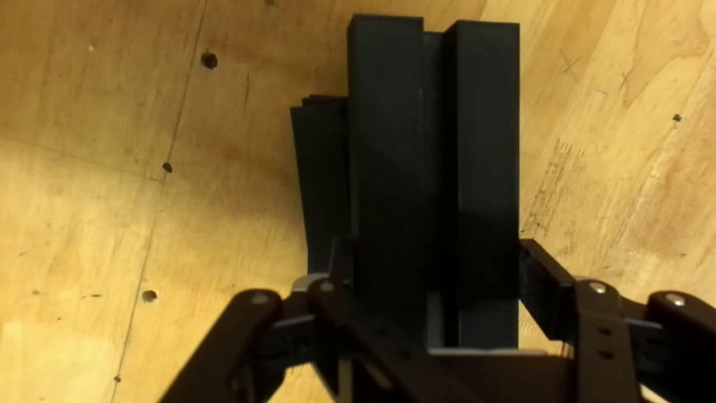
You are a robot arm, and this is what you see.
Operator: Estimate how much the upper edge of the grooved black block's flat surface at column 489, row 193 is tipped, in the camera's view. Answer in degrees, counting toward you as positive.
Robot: 8
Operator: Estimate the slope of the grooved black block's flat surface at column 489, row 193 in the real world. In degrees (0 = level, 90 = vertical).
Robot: 8°
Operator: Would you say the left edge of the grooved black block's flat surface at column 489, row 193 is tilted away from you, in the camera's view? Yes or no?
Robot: no
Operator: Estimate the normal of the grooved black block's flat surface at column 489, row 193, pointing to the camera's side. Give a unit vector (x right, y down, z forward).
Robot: x=0.14, y=0.14, z=-0.98
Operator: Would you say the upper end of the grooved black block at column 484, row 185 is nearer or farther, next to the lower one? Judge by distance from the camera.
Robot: nearer
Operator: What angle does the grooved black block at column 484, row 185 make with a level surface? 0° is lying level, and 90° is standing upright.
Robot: 7°
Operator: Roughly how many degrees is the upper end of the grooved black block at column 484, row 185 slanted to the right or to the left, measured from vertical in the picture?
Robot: to the left by 2°
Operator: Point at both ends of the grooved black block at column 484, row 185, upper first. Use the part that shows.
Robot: column 480, row 17 and column 488, row 347
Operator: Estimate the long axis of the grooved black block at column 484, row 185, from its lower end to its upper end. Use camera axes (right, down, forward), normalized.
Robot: x=-0.07, y=-0.99, z=-0.15
